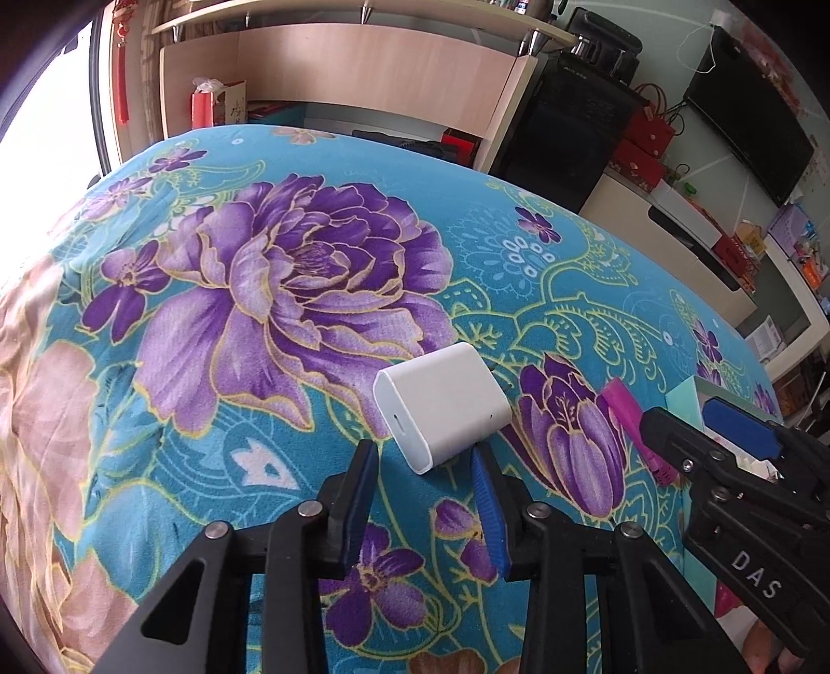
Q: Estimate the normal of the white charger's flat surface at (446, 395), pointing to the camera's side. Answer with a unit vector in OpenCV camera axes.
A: x=0.28, y=-0.53, z=-0.80
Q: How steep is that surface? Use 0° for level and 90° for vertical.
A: 3 degrees
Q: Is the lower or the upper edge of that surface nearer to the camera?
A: Lower
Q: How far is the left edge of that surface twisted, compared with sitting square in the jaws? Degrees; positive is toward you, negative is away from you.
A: 16
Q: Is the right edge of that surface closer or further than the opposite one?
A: Further
